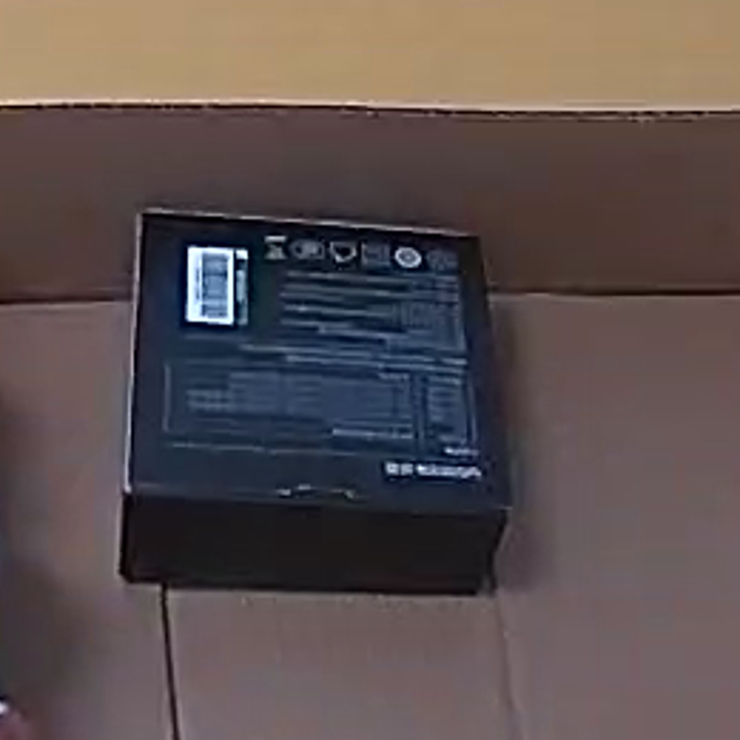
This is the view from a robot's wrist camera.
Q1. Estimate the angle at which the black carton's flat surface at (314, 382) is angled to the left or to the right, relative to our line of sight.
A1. 9 deg right

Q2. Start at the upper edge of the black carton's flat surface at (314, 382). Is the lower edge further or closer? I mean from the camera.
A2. closer

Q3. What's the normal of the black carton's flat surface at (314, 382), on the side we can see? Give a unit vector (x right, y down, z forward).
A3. x=0.15, y=-0.62, z=-0.77

